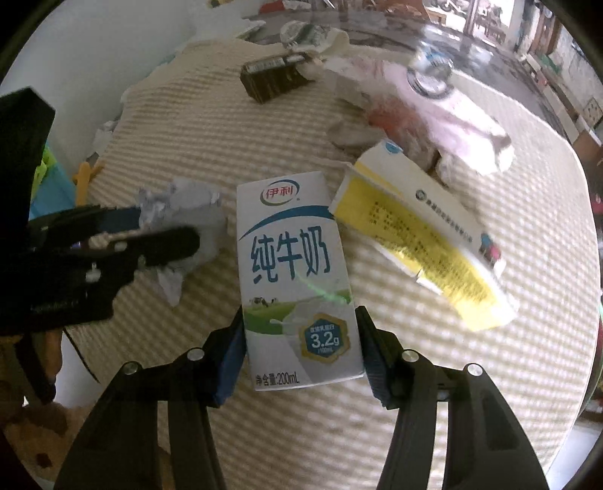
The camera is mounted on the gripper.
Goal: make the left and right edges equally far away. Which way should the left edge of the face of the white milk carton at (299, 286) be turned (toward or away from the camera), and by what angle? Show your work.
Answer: Normal (right, down, forward): (-0.09, -0.36, -0.93)
Result: Turn it toward the camera by 5 degrees
